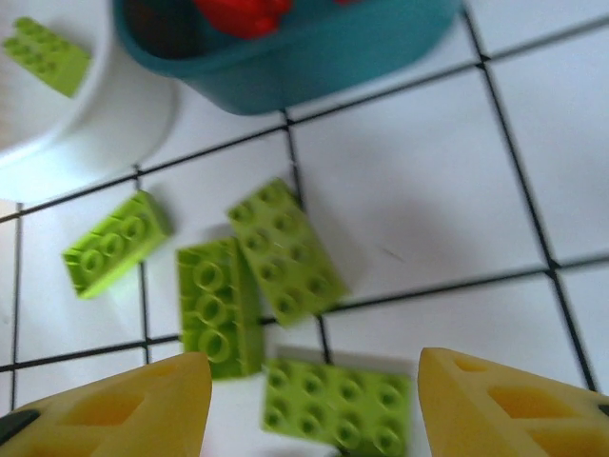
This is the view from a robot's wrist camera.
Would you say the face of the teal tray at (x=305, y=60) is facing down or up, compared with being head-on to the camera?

Down.

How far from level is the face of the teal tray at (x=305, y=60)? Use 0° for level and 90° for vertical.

79 degrees.

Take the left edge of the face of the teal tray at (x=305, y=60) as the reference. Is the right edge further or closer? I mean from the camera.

Further.

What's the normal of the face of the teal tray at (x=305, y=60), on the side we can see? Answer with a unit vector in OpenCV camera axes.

[0.19, 0.98, -0.07]

